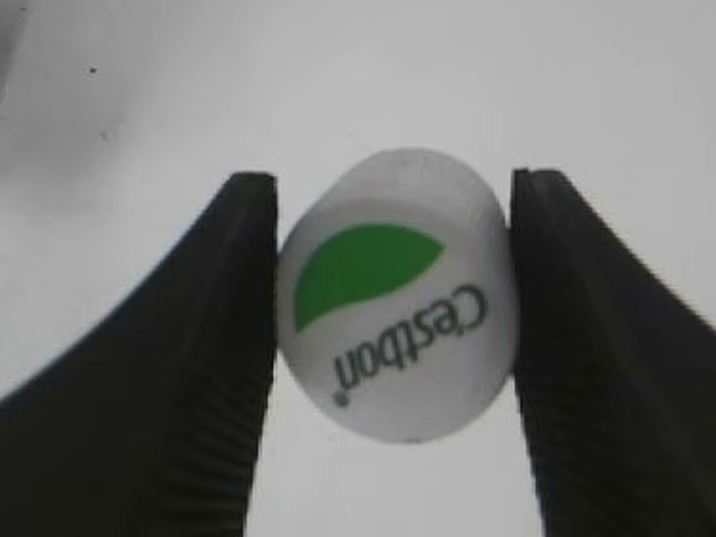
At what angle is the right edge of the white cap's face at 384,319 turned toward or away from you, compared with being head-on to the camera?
13 degrees toward
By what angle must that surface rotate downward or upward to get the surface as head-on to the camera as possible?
turn it 20 degrees up
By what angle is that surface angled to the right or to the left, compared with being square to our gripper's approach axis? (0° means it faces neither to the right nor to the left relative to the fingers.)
13 degrees left
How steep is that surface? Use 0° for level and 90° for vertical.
5 degrees
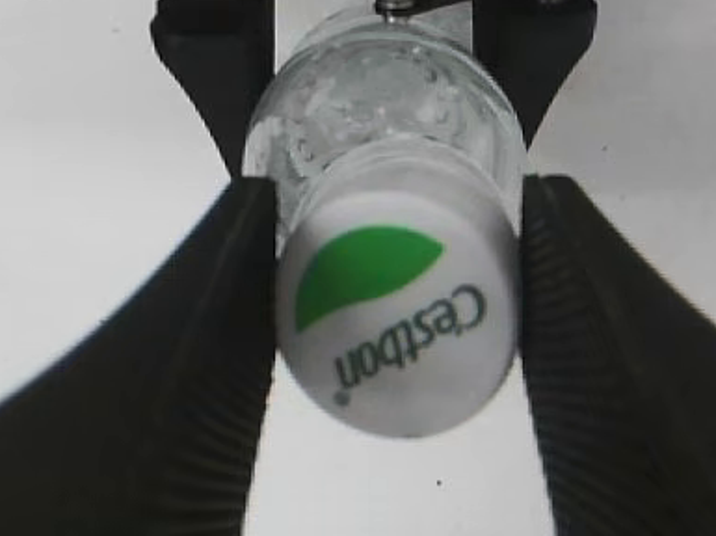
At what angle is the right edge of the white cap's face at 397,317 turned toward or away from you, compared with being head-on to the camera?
6 degrees toward
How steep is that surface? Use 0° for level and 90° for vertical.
4 degrees
